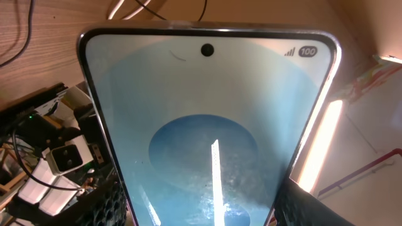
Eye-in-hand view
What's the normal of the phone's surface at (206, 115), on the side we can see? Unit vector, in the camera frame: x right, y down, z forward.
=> x=-0.02, y=0.52, z=-0.85
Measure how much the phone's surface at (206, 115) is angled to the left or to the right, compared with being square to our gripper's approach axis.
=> left by 1°
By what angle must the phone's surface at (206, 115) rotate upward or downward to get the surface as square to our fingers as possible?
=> turn it up by 5°
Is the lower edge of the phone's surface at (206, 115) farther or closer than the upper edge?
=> farther
